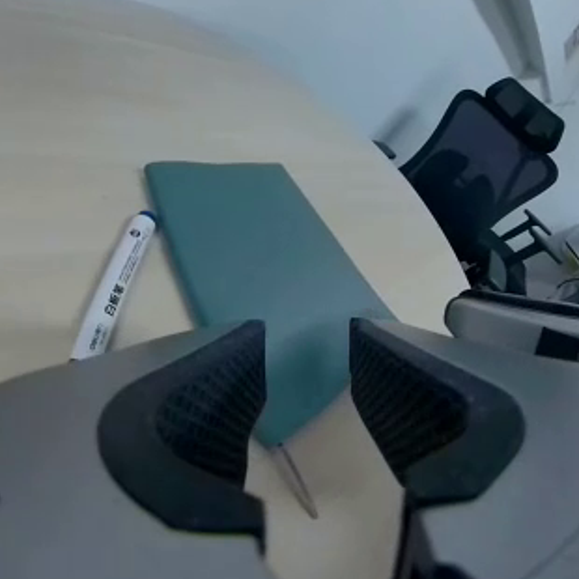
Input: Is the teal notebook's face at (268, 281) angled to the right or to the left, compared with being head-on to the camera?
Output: Right
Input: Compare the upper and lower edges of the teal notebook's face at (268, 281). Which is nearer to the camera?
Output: Lower
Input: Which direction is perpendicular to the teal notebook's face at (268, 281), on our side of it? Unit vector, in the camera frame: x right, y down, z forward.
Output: [0.43, -0.48, -0.76]
